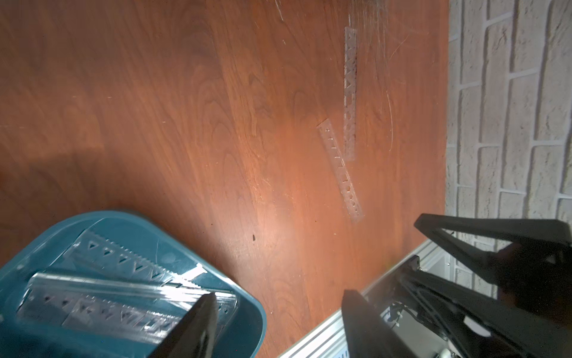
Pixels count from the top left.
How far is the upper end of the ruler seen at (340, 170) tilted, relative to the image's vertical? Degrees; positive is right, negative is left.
-20
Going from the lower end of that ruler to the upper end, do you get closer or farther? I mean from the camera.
closer
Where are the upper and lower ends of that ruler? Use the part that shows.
(322, 121) and (358, 221)
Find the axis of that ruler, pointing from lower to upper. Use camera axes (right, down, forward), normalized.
x=-0.43, y=-0.83, z=-0.37
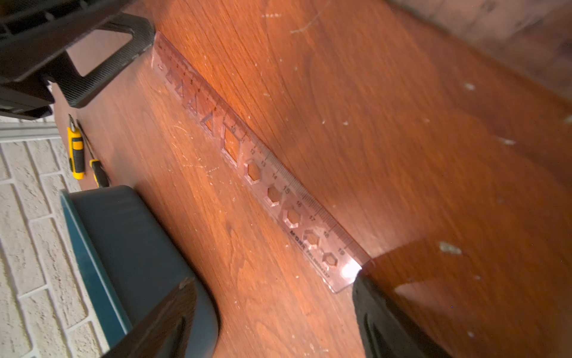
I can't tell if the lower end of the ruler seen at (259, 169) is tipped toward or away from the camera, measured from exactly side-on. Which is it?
toward
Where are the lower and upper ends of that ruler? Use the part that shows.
(355, 279) and (147, 41)
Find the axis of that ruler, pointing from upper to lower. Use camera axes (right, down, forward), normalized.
x=0.67, y=0.68, z=-0.30
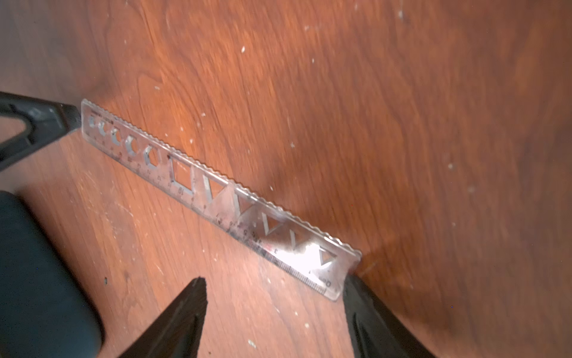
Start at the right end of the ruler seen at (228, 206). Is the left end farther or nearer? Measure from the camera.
farther
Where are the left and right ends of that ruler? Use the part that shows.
(75, 109) and (351, 283)
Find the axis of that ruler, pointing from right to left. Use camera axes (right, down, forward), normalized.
x=-0.87, y=-0.43, z=0.25
